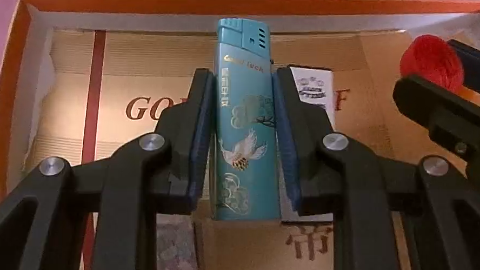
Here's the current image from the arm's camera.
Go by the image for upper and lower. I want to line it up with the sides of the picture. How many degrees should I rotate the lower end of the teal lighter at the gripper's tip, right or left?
turn it left by 1°
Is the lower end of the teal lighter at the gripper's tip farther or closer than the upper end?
closer
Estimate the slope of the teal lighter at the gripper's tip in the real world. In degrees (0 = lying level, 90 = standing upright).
1°
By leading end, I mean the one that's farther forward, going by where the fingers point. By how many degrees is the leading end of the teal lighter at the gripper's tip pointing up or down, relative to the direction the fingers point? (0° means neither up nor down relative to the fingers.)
up by 38°
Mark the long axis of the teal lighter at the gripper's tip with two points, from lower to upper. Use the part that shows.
(246, 220) and (244, 18)
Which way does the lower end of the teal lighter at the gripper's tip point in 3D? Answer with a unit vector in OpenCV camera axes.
[0.00, 0.98, -0.21]
